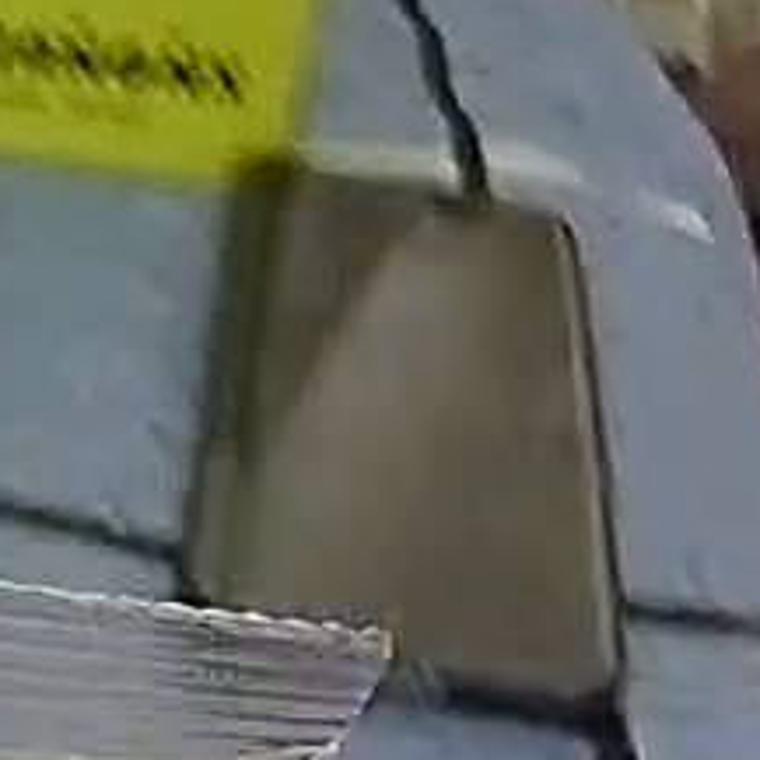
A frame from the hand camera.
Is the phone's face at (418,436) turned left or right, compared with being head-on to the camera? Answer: Right.
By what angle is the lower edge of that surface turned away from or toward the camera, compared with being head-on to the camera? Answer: 56 deg toward.
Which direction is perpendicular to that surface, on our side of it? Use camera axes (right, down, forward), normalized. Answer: [0.19, -0.82, -0.54]
